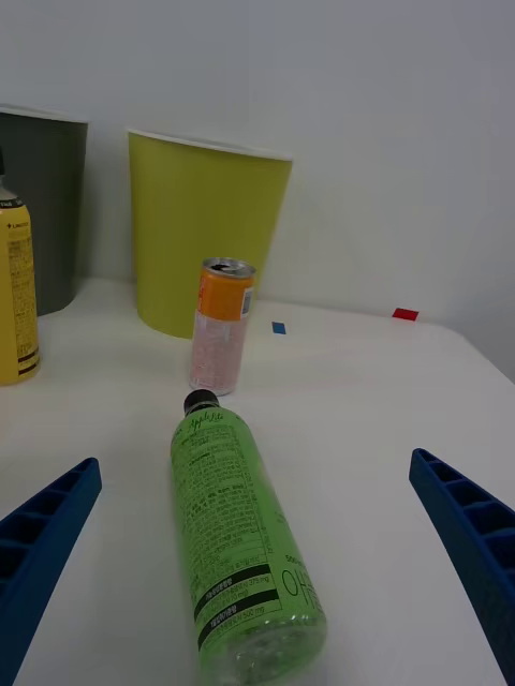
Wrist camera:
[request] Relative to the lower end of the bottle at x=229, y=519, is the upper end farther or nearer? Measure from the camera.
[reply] farther
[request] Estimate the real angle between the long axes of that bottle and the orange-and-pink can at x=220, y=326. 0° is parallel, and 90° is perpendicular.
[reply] 89°
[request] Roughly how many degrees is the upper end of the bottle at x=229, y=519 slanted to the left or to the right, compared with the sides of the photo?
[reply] 12° left
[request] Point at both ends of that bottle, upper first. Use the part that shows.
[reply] x=200, y=389 and x=265, y=683
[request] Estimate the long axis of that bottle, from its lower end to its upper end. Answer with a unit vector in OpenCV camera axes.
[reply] [-0.24, -0.50, 0.83]
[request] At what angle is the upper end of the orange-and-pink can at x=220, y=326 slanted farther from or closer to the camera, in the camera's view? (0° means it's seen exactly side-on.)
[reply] 26° closer
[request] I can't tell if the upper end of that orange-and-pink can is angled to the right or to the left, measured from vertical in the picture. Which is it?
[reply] right
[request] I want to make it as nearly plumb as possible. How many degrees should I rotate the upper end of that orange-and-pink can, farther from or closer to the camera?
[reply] 0°
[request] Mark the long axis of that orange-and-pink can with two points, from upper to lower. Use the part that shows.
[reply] x=230, y=258 and x=211, y=394
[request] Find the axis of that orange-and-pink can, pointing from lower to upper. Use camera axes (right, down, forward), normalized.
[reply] [0.17, -0.87, -0.46]
